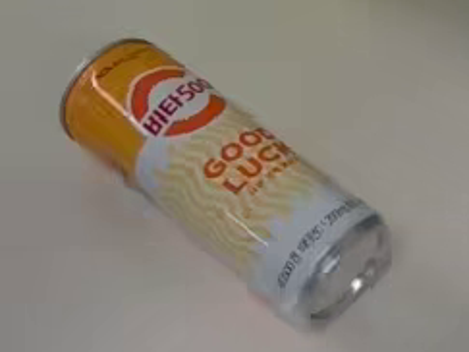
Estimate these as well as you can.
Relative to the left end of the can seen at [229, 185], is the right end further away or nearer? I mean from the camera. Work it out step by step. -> Ends: right [360, 298]; left [86, 62]
Axis, left to right (right, down, forward): x=0.67, y=0.59, z=-0.45
Result: nearer
